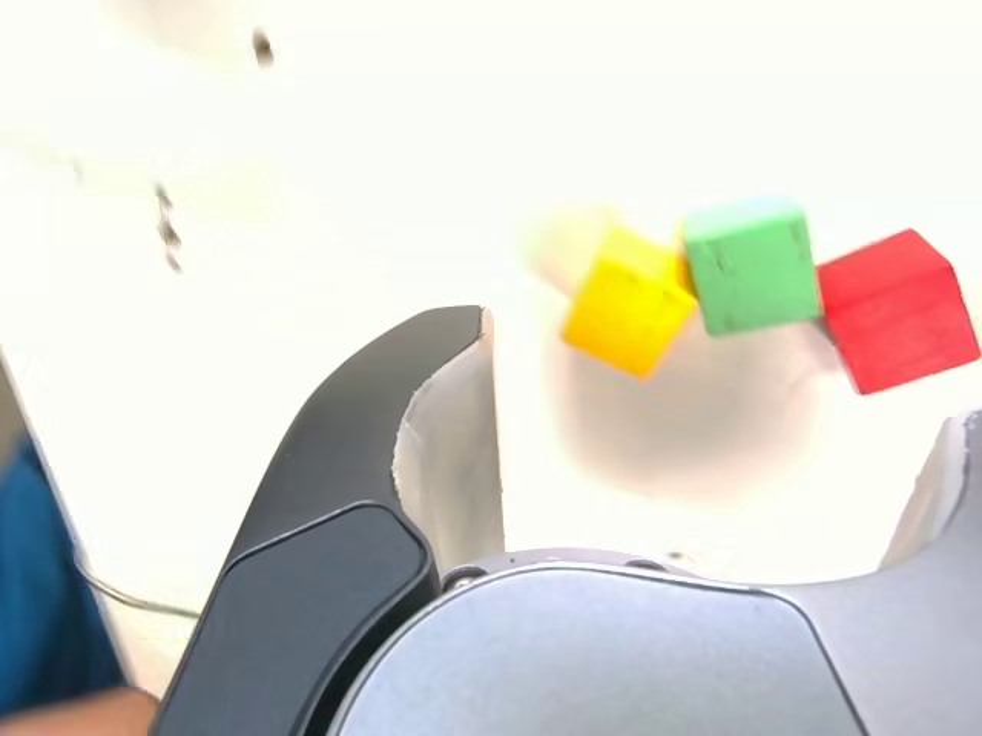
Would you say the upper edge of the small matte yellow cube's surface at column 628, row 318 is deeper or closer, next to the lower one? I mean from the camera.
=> closer
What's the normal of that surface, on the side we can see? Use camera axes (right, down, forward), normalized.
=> (-0.25, 0.49, -0.84)
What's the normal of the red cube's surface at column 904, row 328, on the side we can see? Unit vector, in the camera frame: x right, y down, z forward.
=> (-0.25, 0.45, -0.86)
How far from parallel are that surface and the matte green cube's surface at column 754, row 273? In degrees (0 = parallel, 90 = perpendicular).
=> 2 deg
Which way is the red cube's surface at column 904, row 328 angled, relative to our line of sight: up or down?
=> down
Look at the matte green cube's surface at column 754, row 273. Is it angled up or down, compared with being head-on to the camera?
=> down
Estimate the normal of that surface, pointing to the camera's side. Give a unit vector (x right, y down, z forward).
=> (-0.25, 0.48, -0.84)
